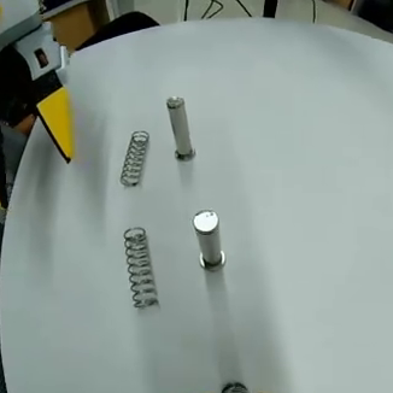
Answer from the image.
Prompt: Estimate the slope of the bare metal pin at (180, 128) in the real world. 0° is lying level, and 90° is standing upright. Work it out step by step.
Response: Ends: upper (174, 97); lower (186, 160)
Axis, lower to upper (right, down, forward): (-0.09, -0.53, -0.84)
Up: (-0.10, -0.55, -0.83)
Result: 88 deg.

